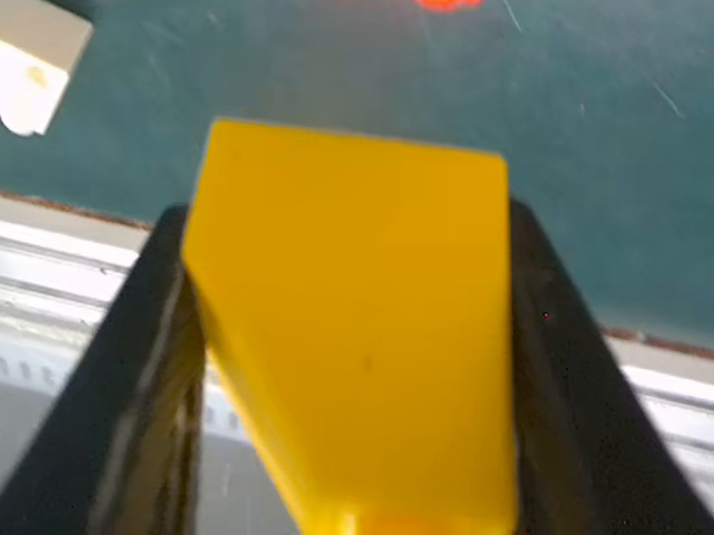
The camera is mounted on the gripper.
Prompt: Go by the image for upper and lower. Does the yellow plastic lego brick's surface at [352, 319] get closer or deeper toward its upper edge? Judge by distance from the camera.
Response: deeper

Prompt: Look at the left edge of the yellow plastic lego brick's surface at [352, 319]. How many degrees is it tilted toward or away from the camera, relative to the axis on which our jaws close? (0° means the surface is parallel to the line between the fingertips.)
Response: 1 degree away

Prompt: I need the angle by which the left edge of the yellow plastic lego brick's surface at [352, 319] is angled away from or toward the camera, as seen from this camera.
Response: 1 degree toward

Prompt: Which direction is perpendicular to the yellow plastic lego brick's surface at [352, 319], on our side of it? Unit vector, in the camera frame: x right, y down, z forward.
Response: (0.01, -0.26, -0.97)

